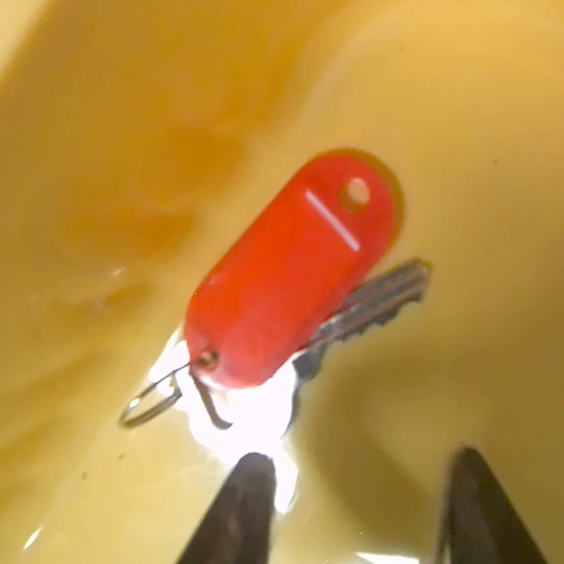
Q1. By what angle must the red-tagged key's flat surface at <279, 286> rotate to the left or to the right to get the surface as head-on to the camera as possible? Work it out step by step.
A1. Normal (right, down, forward): [-0.19, 0.30, -0.94]
Result: turn it 12° to the right

